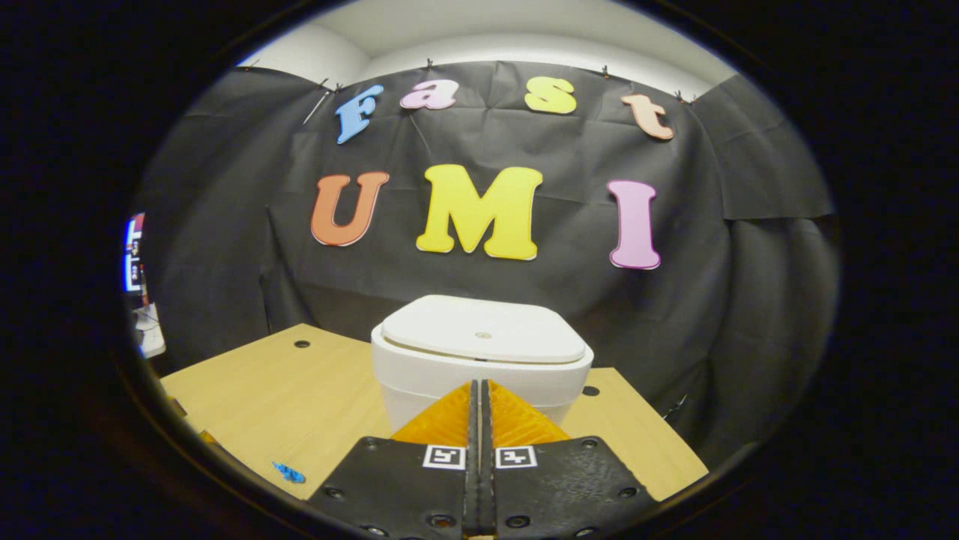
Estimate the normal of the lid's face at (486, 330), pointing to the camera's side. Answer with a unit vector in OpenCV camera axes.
x=0.10, y=-0.98, z=-0.14
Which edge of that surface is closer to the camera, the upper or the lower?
lower
